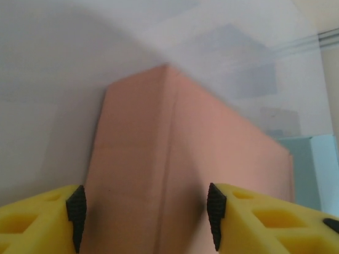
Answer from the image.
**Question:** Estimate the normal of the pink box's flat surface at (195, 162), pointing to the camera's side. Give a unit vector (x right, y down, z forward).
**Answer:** [0.76, -0.15, -0.63]

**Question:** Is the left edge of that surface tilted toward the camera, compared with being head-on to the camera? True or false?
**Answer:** True

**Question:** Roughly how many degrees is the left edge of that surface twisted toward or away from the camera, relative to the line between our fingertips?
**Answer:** Toward by 44°

